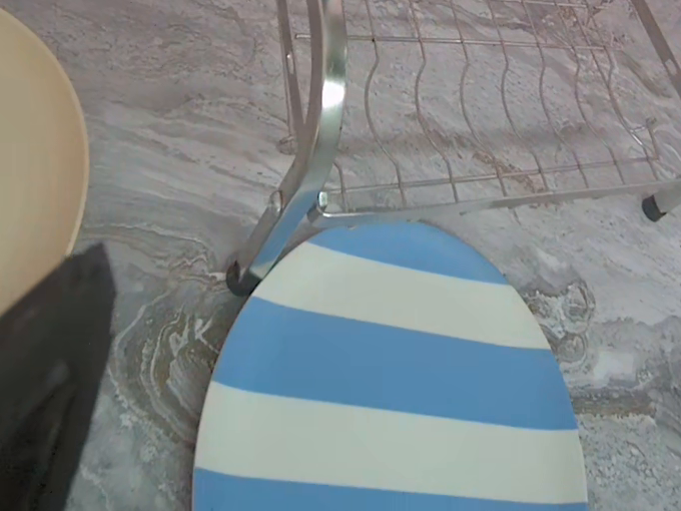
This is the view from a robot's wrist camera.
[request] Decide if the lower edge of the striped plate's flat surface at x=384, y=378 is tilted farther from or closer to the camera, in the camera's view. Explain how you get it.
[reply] Normal (right, down, forward): x=0.37, y=-0.27, z=-0.89
Result: closer
